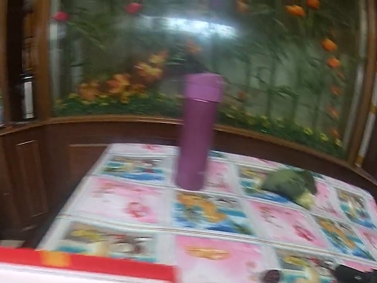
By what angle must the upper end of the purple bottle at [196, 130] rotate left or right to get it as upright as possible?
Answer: Turn it right by 3 degrees.
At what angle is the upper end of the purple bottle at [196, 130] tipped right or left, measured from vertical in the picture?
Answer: Right by 9 degrees.
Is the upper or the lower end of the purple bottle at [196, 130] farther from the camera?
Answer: The lower end.
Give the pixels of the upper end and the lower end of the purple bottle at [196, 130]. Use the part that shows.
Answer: [205, 71] and [187, 189]
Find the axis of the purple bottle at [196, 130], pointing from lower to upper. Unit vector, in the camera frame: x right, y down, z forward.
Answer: [0.15, -0.95, -0.26]
